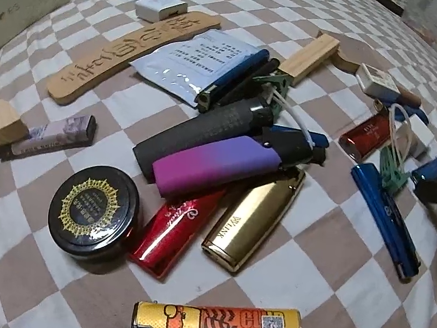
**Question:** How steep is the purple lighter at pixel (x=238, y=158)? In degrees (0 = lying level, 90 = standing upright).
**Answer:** 5°

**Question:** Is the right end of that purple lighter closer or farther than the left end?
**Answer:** farther

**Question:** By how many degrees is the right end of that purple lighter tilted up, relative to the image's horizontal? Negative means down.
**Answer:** 14

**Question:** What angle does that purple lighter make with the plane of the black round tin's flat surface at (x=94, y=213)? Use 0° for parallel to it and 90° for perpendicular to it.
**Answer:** 6°

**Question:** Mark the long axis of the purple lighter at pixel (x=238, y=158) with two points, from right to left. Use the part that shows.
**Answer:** (x=322, y=141) and (x=156, y=183)

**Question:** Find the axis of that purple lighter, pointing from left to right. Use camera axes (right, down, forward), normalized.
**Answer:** (0.94, -0.27, 0.21)

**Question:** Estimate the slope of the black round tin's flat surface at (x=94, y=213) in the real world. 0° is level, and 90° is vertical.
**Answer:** 2°

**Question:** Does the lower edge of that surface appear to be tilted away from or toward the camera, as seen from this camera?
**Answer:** toward

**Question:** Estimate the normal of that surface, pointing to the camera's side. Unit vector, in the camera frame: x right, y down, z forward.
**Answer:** (0.14, -0.54, -0.83)

